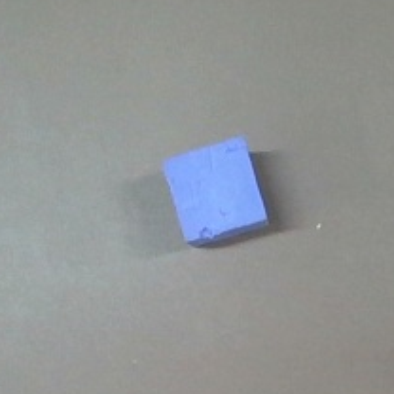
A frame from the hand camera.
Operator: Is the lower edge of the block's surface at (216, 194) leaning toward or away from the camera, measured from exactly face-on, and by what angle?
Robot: toward by 8°
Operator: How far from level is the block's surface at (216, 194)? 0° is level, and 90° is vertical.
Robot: 1°
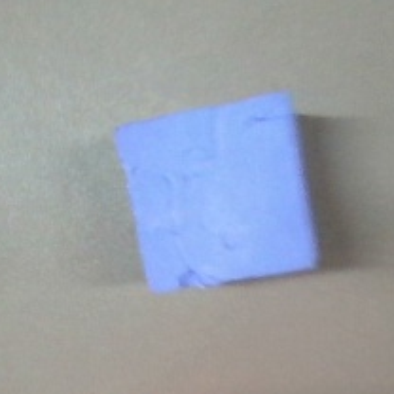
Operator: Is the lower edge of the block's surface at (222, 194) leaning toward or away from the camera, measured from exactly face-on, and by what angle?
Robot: toward by 1°
